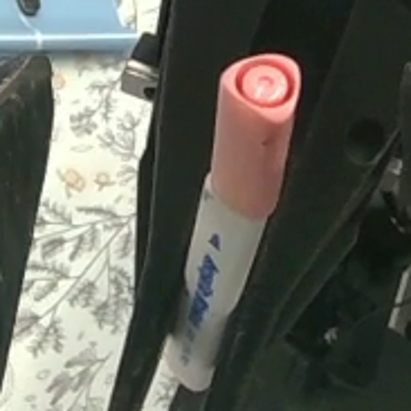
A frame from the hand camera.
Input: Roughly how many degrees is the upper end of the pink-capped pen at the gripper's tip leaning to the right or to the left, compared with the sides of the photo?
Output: 15° right.
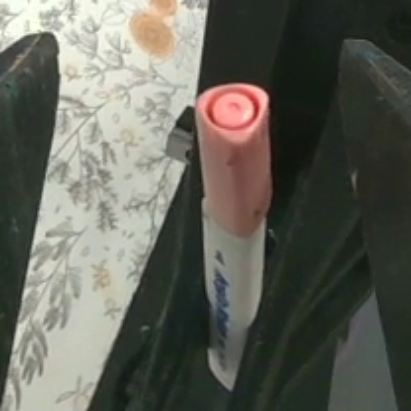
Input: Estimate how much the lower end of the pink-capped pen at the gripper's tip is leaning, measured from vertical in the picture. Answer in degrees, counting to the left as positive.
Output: 1
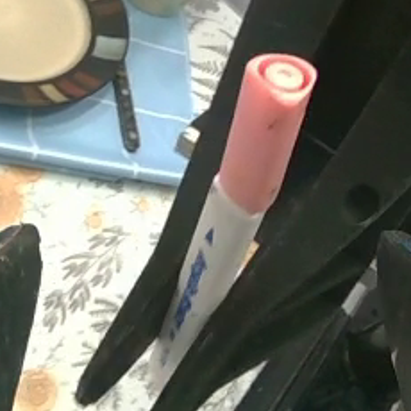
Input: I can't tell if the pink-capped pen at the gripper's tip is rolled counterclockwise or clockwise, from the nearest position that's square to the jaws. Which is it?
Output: CW.
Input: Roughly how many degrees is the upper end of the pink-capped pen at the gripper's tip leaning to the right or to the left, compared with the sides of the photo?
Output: 23° right.
